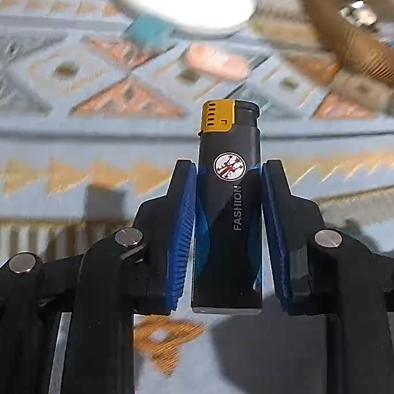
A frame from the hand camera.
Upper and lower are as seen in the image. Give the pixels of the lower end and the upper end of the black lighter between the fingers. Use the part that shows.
(222, 313) and (233, 99)

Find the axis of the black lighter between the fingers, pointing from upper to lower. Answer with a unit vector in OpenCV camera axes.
[-0.09, 0.95, -0.29]

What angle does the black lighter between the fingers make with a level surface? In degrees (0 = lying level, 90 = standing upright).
15°

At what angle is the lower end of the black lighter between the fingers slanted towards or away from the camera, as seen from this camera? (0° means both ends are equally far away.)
17° towards

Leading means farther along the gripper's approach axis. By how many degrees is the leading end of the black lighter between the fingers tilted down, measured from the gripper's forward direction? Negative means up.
-38

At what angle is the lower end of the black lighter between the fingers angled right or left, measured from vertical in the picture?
3° left

